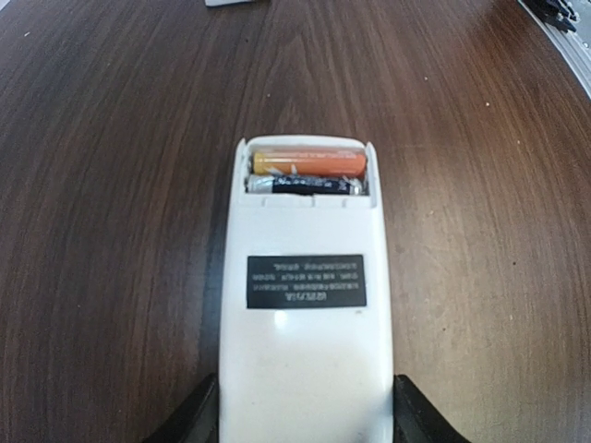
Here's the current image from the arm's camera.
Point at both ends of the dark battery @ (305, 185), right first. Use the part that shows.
(362, 188) and (247, 184)
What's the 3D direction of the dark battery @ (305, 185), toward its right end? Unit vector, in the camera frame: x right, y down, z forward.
(1.00, 0.03, 0.02)
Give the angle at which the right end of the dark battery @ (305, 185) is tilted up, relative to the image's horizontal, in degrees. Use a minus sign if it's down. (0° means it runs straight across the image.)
-2
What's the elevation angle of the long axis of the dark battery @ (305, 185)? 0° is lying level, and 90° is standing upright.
0°
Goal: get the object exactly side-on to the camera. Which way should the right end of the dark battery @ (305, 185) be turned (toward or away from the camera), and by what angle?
turn it toward the camera by 3°
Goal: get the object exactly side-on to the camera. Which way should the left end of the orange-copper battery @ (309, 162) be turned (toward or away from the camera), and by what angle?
turn it away from the camera by 2°
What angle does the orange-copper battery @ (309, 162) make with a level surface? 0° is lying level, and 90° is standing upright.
2°
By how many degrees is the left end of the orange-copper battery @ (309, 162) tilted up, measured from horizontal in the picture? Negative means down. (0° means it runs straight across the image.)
1
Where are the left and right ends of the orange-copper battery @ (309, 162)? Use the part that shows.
(252, 162) and (366, 164)
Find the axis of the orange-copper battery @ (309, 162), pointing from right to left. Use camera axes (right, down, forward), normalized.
(-1.00, -0.02, 0.01)
